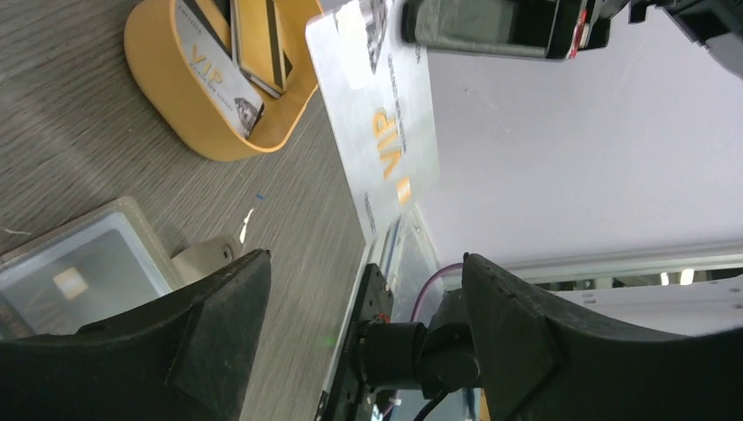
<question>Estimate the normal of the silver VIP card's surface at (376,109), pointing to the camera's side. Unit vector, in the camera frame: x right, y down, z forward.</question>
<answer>[0.72, 0.31, -0.62]</answer>
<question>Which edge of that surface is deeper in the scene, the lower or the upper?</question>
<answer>lower</answer>
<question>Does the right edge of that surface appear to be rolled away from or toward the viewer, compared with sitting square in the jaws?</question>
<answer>away</answer>
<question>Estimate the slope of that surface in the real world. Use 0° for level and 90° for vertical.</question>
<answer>32°</answer>
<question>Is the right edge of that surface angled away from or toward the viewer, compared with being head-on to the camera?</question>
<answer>away</answer>
